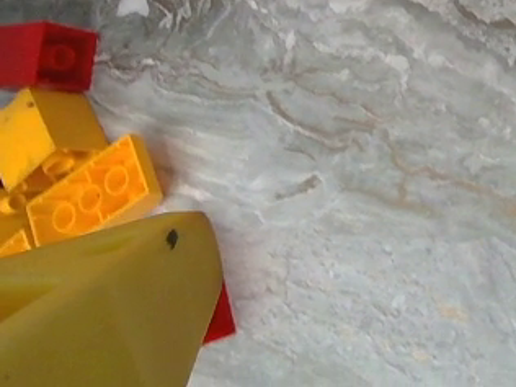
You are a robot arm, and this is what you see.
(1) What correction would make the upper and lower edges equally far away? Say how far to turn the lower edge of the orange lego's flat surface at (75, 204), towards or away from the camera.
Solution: Turn it towards the camera by 5°
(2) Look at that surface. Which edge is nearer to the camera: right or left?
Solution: Right
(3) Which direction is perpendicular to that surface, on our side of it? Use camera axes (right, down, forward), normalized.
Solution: x=-0.54, y=0.09, z=-0.84
